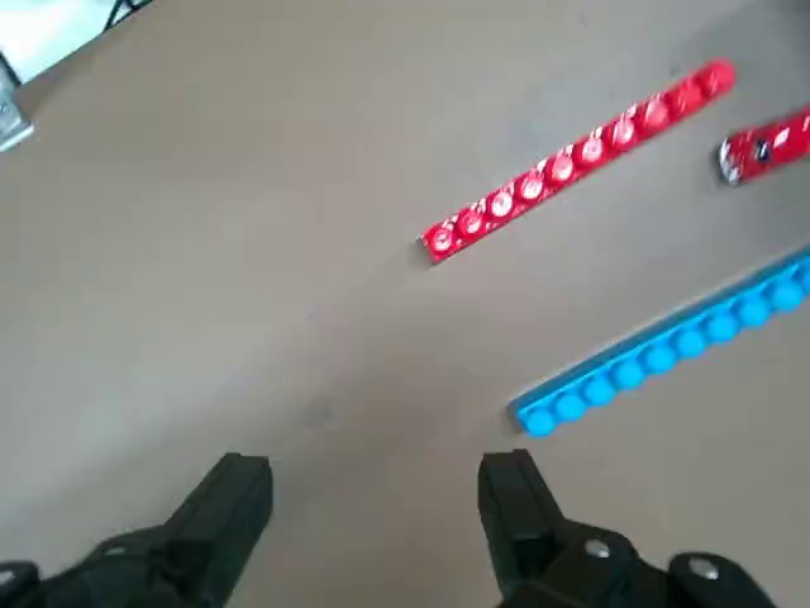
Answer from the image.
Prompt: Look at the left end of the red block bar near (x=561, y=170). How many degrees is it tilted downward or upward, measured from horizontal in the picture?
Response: downward by 31°

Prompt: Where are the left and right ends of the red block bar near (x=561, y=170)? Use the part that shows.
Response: (x=426, y=249) and (x=734, y=68)

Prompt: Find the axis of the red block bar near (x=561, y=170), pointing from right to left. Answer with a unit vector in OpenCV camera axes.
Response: x=-0.86, y=0.50, z=0.08

